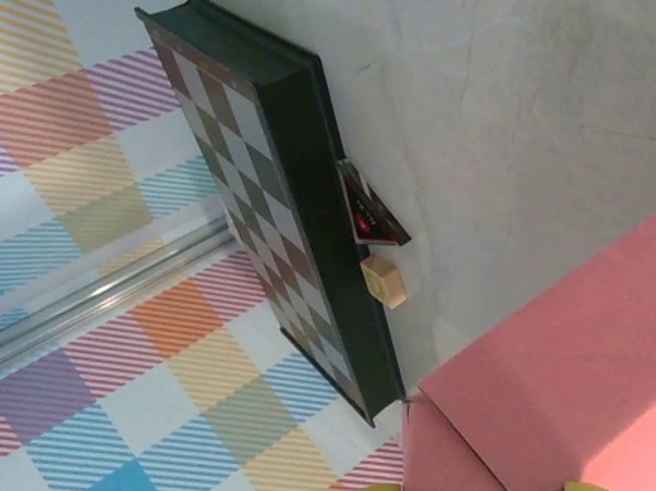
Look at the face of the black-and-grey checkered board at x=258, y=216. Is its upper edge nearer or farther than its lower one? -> Nearer.
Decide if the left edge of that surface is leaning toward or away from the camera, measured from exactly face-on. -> Away from the camera.
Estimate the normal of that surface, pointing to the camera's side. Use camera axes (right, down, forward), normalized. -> x=-0.82, y=0.49, z=-0.30
